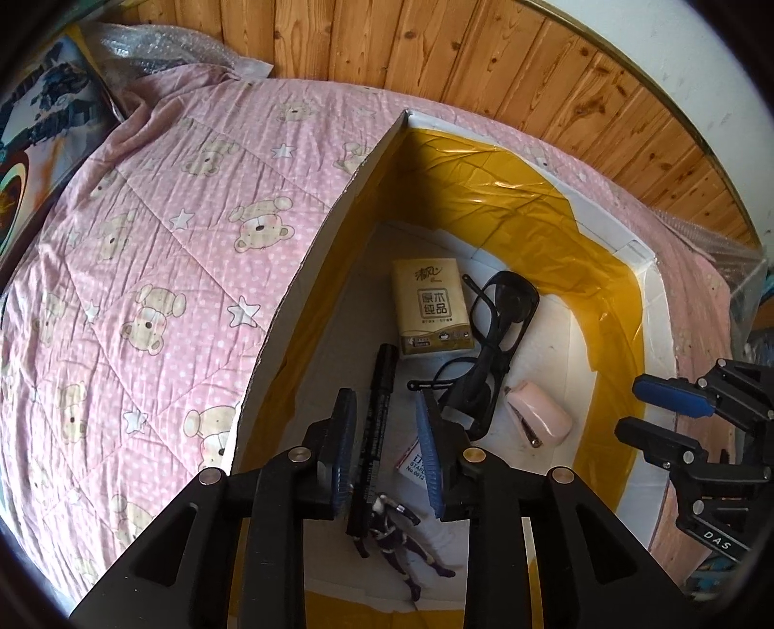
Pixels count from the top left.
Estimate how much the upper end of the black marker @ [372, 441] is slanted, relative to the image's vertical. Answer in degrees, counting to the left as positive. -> -10
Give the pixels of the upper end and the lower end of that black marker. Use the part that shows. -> [389, 344] and [355, 538]
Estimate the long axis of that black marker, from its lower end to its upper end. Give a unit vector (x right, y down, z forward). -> [0.15, -0.85, 0.51]
